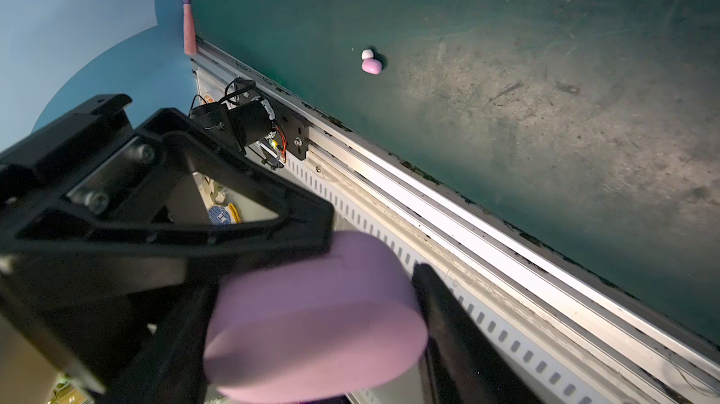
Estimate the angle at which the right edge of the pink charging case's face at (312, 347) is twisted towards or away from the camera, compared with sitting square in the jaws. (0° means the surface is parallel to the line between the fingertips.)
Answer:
Away from the camera by 5 degrees
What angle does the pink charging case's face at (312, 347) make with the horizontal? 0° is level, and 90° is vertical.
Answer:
53 degrees
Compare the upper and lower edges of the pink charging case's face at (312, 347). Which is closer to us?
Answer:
The upper edge
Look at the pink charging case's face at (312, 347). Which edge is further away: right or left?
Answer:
The right edge
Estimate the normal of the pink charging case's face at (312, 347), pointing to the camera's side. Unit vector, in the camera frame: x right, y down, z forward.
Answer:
x=0.23, y=0.63, z=-0.74
